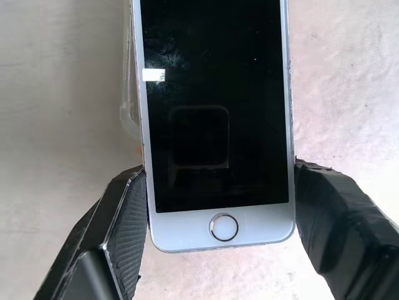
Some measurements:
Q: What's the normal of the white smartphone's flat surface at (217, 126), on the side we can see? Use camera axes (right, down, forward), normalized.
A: [0.04, 0.06, -1.00]
